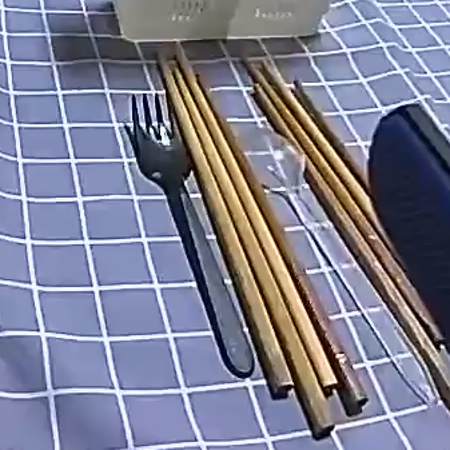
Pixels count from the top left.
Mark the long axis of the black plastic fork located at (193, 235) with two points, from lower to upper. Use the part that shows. (247, 375) and (137, 94)
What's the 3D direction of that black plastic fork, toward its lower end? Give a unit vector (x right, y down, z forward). [0.32, 0.74, -0.59]
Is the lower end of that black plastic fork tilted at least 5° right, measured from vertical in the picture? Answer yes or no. yes
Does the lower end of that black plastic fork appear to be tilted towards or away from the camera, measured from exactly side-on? towards
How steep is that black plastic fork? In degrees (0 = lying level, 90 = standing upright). 0°
